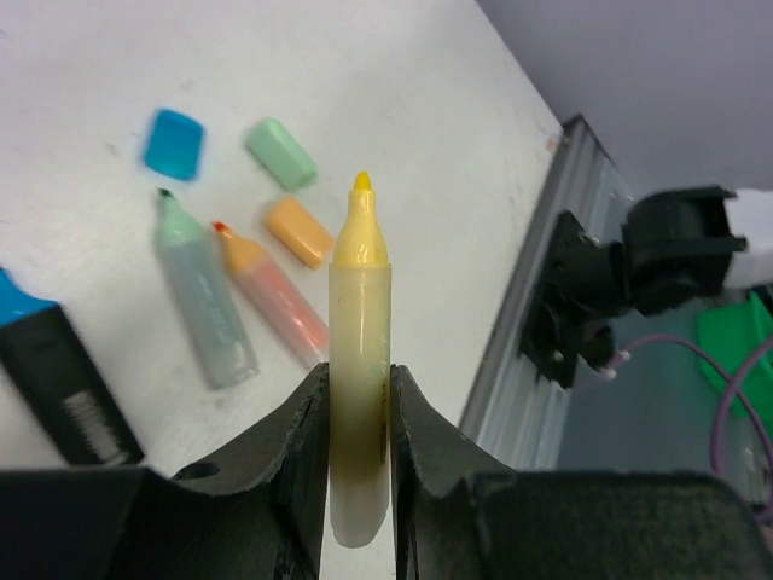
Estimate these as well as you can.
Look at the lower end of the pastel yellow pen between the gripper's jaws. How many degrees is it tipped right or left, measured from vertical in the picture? Left by 1°.
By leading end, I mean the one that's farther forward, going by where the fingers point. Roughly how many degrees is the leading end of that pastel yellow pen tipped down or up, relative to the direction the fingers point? Up by 43°.
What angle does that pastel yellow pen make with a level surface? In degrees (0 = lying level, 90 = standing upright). 17°.
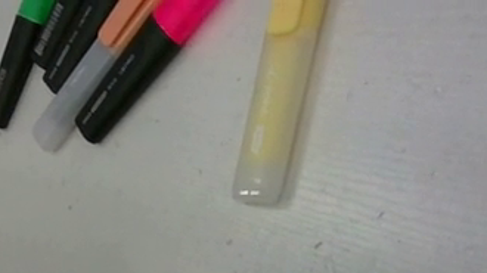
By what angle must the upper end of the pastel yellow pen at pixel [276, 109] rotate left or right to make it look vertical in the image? Turn it left by 12°.
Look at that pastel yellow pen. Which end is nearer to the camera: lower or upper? The lower end.
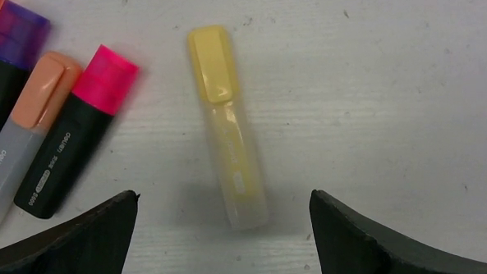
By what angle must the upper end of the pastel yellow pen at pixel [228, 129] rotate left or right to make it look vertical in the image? Turn it right by 13°.
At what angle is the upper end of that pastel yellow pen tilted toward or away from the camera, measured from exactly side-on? Toward the camera by 2°.
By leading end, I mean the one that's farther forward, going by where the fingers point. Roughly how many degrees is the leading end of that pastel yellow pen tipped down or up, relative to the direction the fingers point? Up by 47°.
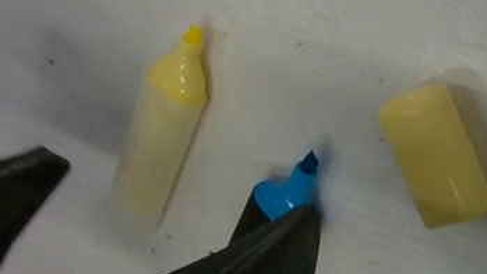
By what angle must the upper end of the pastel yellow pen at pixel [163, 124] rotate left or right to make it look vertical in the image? Turn it left by 17°.
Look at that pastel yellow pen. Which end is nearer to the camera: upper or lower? The upper end.
